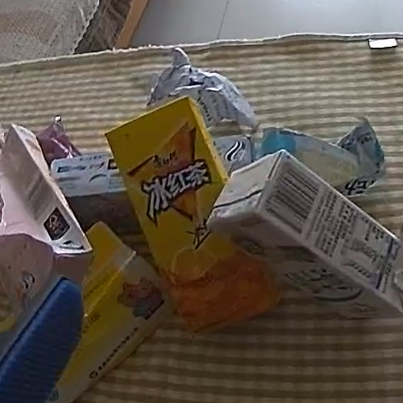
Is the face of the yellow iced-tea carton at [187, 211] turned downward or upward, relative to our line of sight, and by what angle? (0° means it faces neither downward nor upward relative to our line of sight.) Downward by 4 degrees.
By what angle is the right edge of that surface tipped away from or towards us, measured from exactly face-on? Towards us by 12 degrees.
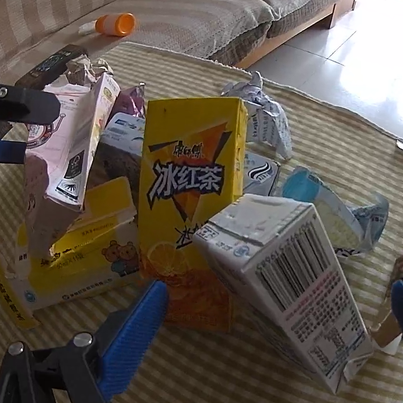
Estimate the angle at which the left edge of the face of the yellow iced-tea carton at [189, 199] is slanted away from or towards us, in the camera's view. Away from us by 21 degrees.
